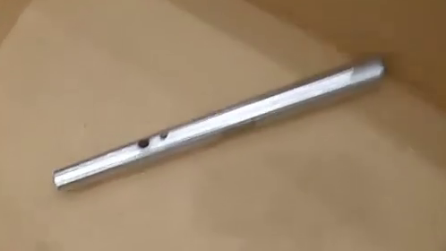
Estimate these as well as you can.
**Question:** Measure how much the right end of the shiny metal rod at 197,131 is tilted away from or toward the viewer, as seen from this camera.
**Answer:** 1 deg away

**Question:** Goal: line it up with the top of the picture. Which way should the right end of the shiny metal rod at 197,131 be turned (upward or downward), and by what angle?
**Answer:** Turn it 19 deg down

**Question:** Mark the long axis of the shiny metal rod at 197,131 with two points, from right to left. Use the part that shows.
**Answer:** 385,67 and 53,182

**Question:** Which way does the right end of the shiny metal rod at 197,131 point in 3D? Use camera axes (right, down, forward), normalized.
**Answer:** [0.95, -0.31, 0.06]

